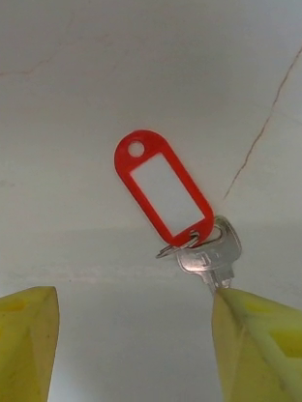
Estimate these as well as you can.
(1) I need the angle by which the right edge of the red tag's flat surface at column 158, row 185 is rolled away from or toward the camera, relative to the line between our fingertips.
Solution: Toward by 9°
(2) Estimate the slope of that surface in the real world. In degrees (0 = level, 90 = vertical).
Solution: 2°
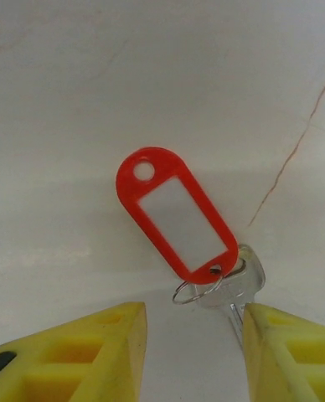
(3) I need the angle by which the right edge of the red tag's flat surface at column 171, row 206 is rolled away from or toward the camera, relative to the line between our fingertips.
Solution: Away by 4°
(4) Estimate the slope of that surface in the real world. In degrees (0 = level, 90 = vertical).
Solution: 1°
